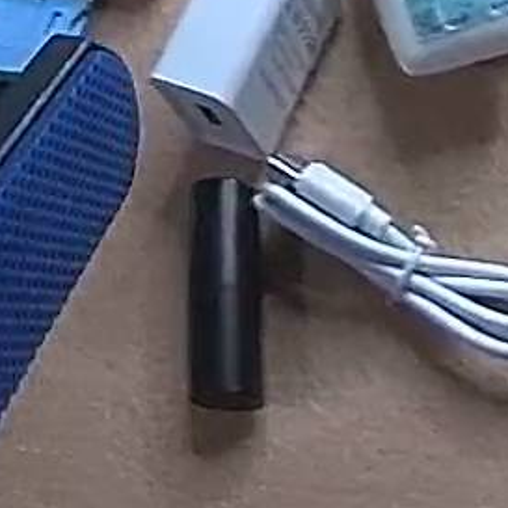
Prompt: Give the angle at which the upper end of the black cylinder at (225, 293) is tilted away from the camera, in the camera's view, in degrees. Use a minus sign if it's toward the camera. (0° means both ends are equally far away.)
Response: 15

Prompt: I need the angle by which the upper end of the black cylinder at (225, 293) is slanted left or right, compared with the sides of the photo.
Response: 1° left

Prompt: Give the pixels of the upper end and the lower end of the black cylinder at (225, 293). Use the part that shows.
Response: (223, 177) and (229, 409)

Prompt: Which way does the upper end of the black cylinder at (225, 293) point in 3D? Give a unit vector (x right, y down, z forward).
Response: x=0.00, y=-0.96, z=0.29

